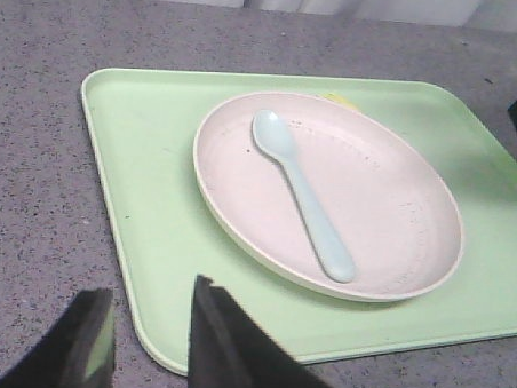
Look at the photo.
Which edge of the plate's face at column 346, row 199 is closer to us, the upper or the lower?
lower

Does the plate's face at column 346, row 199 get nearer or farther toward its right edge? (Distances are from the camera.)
farther

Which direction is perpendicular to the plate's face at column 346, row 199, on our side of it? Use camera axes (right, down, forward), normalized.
(0.33, -0.67, -0.67)

